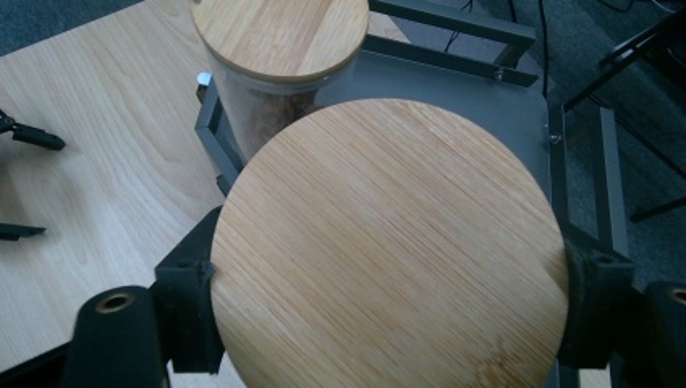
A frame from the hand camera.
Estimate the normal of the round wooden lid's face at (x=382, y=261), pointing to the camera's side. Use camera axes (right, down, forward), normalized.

(0.00, -0.15, -0.99)

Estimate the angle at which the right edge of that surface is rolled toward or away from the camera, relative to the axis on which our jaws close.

0°

